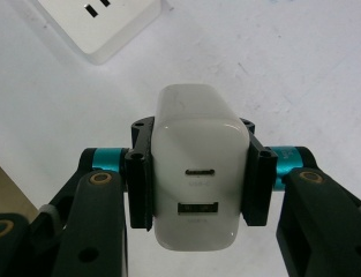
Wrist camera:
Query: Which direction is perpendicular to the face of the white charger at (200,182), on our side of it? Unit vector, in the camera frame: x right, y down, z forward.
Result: [0.06, 0.32, -0.95]
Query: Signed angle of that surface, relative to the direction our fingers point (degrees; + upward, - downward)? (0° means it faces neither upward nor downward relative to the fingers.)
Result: -1
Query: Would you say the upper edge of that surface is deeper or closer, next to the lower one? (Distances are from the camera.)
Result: Closer
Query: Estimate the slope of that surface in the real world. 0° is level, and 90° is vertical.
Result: 20°
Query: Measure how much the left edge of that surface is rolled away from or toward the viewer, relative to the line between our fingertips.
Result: 0°
